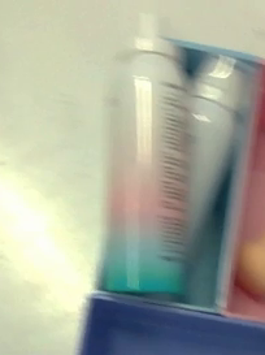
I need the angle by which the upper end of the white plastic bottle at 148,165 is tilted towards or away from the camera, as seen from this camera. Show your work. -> Ends: upper 151,16; lower 145,296
Axis, lower to upper (right, down, forward): (0.03, -0.97, 0.24)
Result: 16° away from the camera
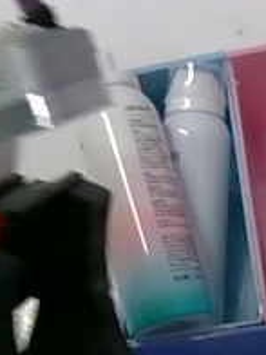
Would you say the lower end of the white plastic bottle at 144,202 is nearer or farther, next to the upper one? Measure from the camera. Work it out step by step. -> Ends: lower 172,332; upper 114,64
Axis, upper to lower (right, down, forward): (0.19, 0.91, -0.38)
Result: nearer
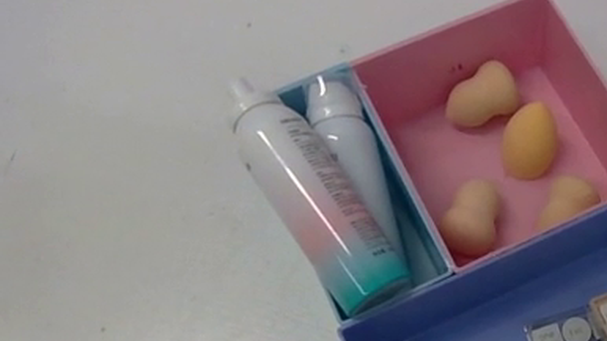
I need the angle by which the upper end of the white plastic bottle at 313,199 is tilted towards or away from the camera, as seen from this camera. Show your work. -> Ends: upper 236,81; lower 380,302
Axis, lower to upper (right, down, forward): (-0.48, -0.77, 0.43)
Result: 24° away from the camera
